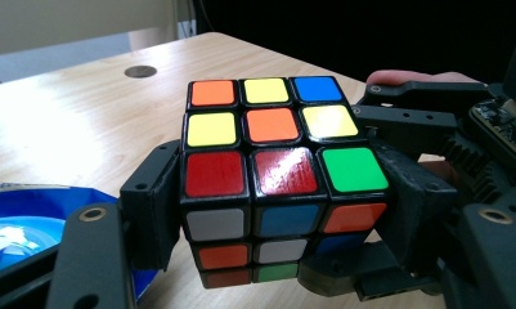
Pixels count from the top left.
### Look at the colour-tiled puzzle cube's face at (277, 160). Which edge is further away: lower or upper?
upper

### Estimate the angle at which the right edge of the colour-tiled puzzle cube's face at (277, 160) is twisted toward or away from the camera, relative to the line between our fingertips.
1 degree away

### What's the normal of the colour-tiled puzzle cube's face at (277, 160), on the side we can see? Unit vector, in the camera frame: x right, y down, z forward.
[0.06, -0.65, -0.76]

